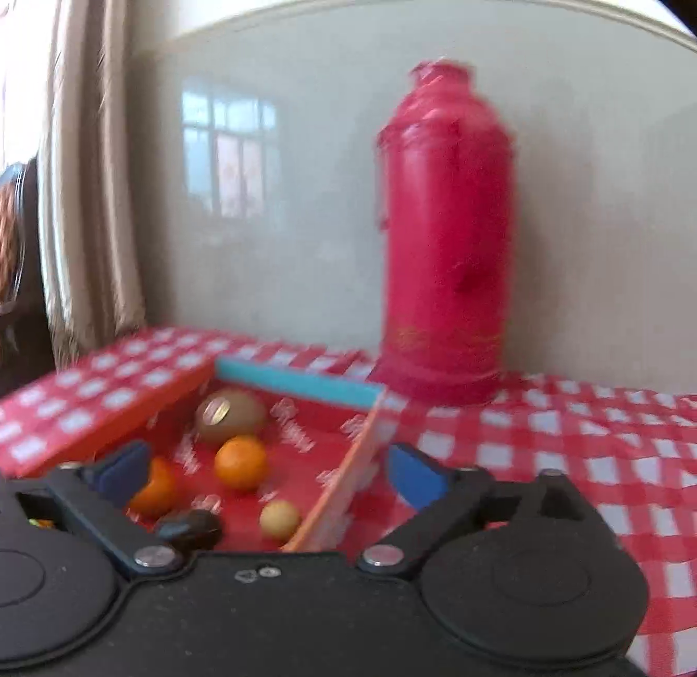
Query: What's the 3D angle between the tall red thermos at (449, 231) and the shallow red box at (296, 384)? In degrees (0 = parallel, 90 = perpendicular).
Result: 86 degrees
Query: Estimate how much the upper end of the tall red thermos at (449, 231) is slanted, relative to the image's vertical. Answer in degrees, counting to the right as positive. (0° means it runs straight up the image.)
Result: -2
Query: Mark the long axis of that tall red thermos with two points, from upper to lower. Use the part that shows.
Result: (429, 60) and (443, 405)
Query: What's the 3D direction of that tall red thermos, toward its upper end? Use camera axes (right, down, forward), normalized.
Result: x=-0.04, y=-0.95, z=-0.32
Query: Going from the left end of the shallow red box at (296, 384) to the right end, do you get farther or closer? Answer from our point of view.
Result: closer
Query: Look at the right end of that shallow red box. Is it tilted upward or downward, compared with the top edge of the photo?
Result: down
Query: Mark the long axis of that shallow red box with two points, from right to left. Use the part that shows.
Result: (378, 401) and (214, 367)
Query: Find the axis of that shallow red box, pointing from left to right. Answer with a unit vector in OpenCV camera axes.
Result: x=0.95, y=0.14, z=-0.29
